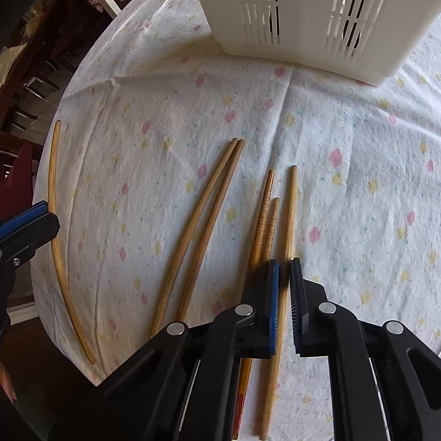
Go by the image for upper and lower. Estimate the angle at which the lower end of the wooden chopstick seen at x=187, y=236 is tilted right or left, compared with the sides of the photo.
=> left by 23 degrees
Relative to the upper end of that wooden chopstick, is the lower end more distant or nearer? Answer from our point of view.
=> more distant
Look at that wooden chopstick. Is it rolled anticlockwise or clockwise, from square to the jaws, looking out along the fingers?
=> clockwise
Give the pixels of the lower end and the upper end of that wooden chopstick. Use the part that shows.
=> x=152, y=337 and x=236, y=138
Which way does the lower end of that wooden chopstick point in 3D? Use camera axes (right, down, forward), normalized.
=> x=-0.43, y=0.89, z=0.12
